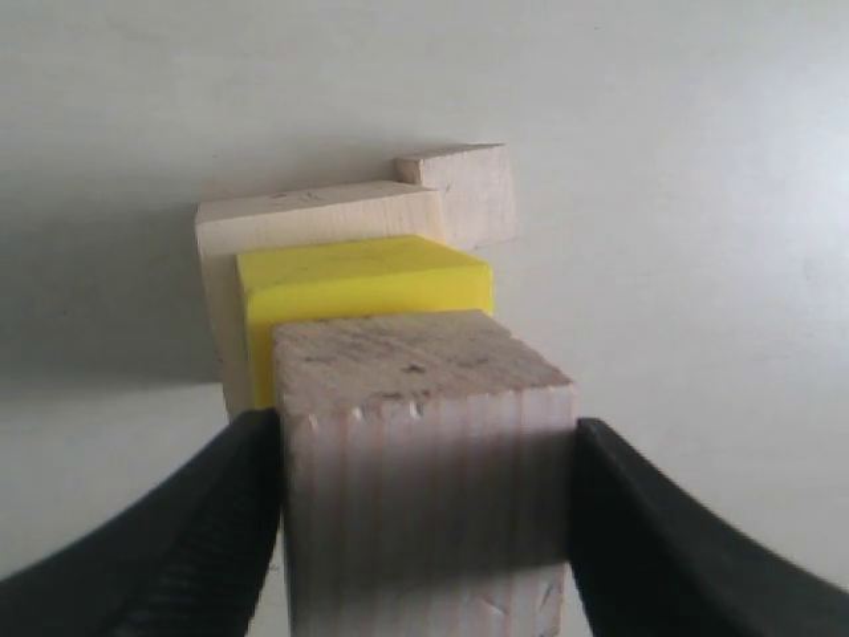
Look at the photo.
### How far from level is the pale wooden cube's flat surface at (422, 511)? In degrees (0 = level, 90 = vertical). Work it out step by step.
Normal (right, down, forward): x=0.27, y=0.27, z=-0.93
Up: x=0.30, y=0.25, z=-0.92
Result: 2°.

